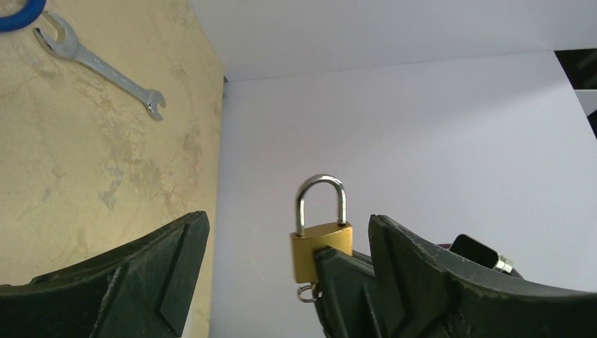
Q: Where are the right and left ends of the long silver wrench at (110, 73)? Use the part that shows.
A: (168, 110) and (33, 24)
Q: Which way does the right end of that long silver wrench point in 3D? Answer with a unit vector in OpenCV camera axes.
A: (0.10, 0.15, 0.98)
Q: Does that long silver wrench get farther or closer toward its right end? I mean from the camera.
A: Farther.
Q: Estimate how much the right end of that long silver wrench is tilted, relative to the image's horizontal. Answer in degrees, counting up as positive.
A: -33
